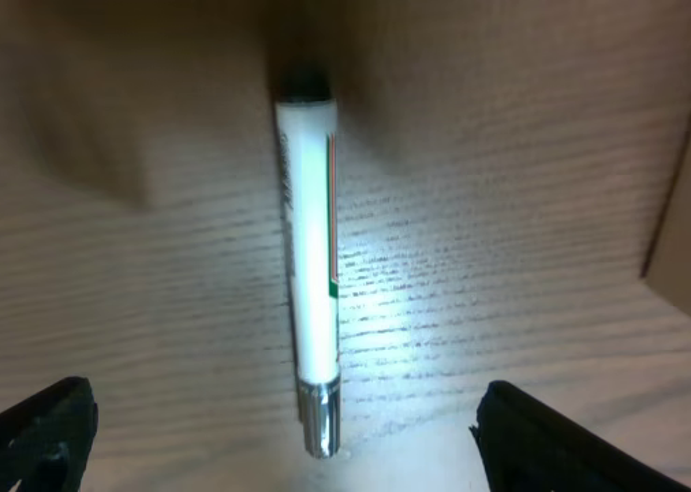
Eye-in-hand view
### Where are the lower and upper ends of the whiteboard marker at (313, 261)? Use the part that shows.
(321, 457) and (304, 70)

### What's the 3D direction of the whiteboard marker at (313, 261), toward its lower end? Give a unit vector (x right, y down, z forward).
(0.01, 0.89, 0.45)

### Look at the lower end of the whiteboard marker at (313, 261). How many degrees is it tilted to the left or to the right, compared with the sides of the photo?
to the right by 2°

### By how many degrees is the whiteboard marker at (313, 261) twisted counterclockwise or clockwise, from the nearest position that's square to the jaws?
counterclockwise by 4°

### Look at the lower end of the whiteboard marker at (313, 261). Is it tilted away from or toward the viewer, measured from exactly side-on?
away from the viewer

